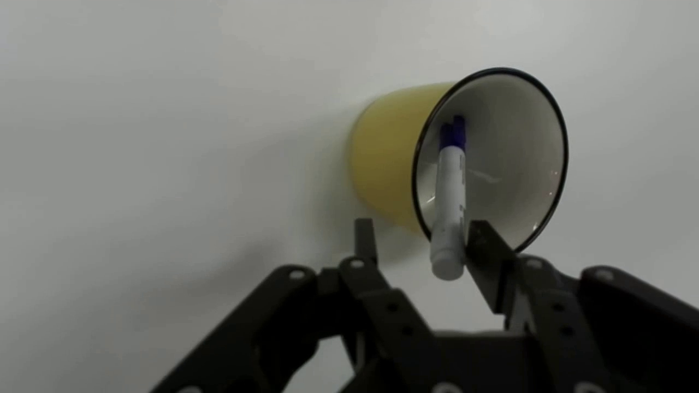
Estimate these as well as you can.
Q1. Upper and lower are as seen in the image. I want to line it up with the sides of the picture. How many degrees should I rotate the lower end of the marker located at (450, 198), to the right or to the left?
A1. Turn it to the right by 2°.

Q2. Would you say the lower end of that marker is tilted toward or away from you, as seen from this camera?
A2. Toward me.

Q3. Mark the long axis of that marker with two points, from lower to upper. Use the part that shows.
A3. (446, 280) and (453, 116)

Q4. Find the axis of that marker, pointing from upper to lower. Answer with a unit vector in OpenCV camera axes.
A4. [-0.22, 0.62, -0.76]

